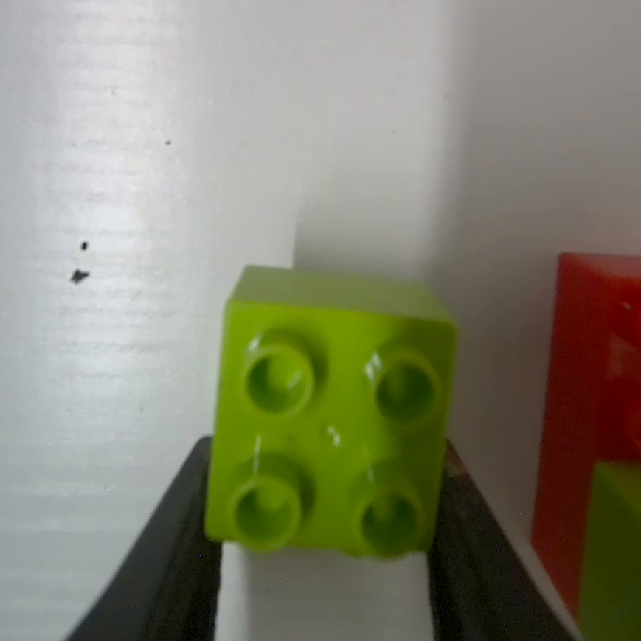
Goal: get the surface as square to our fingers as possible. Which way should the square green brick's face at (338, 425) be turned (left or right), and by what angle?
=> turn it left by 3°
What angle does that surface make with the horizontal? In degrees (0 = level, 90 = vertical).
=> 5°
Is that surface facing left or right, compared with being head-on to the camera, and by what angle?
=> right by 4°
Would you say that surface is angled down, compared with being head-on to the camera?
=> yes
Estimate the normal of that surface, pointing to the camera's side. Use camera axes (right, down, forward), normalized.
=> x=0.03, y=0.27, z=-0.96
